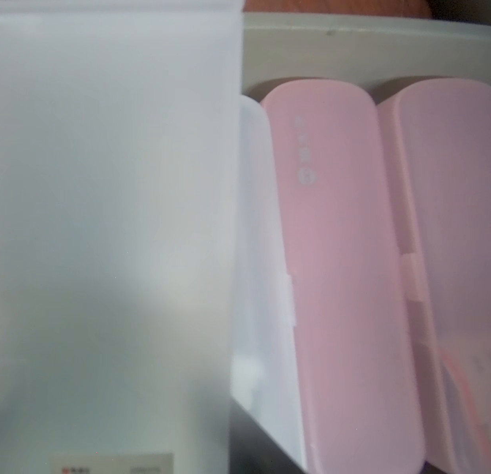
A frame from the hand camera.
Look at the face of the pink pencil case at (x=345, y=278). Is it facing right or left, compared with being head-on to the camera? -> right
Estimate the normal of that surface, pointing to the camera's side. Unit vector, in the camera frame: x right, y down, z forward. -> [0.49, -0.09, -0.87]
